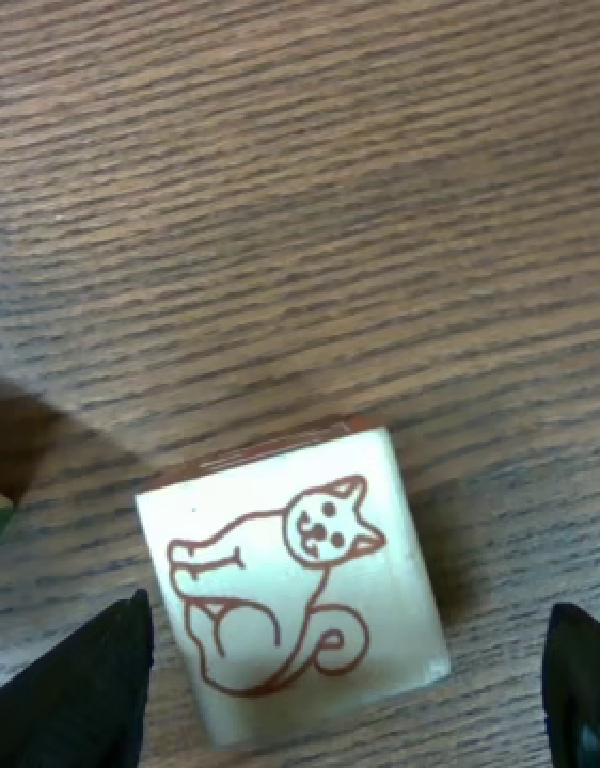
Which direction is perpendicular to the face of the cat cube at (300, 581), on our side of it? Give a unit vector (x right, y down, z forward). [0.06, 0.06, -1.00]
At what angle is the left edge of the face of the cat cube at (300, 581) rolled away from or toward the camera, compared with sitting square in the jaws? Toward the camera by 7°.
